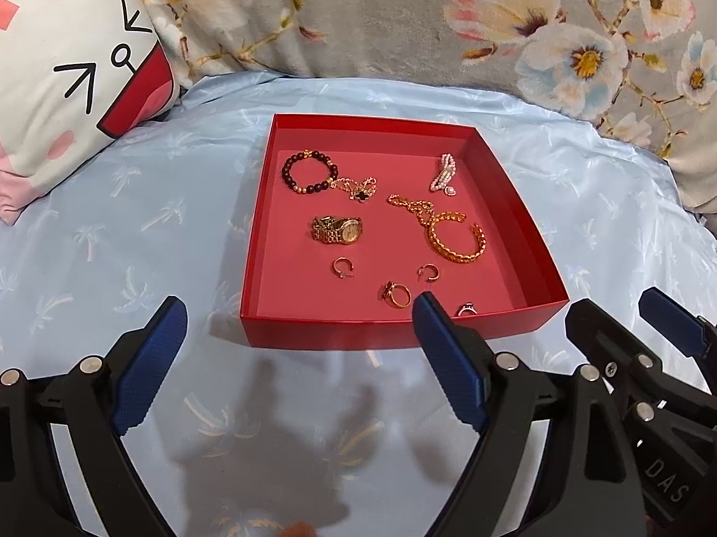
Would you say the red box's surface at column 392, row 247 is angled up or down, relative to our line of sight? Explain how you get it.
Normal (right, down, forward): [0.15, -0.55, -0.82]
Result: Up.
